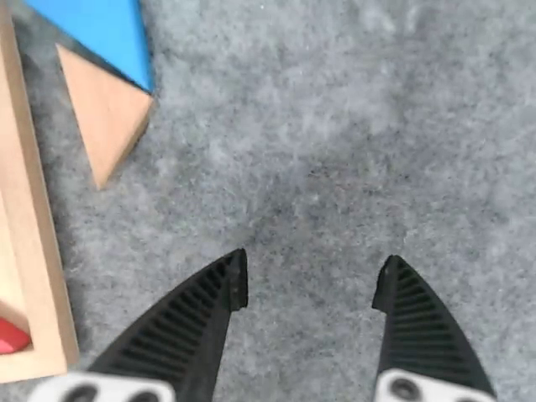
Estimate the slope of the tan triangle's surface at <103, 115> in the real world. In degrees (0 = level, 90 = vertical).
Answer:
4 deg
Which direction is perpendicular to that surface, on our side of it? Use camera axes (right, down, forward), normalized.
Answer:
(0.03, 0.02, -1.00)
